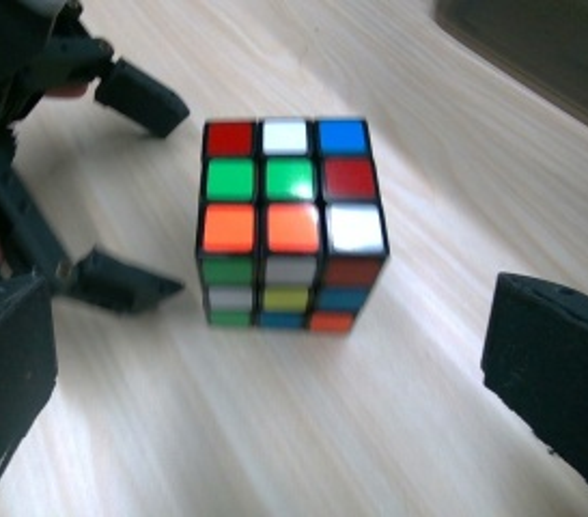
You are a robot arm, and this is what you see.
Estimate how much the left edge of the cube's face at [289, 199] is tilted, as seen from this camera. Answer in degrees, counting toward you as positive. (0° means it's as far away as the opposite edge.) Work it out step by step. Normal (right, down, forward): x=0.08, y=-0.50, z=-0.86
Result: 5
